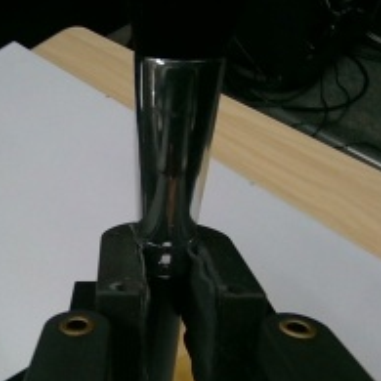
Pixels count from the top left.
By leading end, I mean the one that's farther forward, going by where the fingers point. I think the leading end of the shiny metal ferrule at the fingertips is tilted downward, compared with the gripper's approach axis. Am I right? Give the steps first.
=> Ends: lower (160, 275); upper (185, 57)
Axis, upper to lower (right, down, forward): [-0.12, 0.86, 0.49]
Fingers: [-0.16, -0.23, 0.96]
Result: Yes
